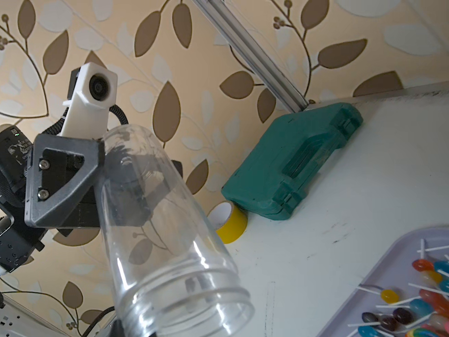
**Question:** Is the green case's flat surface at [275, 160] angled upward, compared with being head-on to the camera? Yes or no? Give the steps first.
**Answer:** Normal (right, down, forward): x=-0.64, y=-0.63, z=-0.44
Result: Yes.

